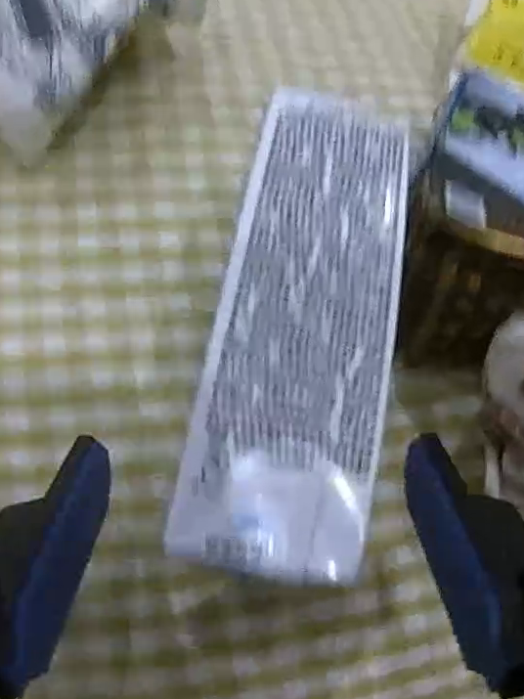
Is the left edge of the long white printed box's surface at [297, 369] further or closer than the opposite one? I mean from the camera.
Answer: closer
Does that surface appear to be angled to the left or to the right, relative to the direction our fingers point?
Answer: to the right
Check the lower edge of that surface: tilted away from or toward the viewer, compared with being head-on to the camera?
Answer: toward the viewer
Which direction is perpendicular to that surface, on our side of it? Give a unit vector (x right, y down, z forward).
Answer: [0.15, -0.32, -0.93]
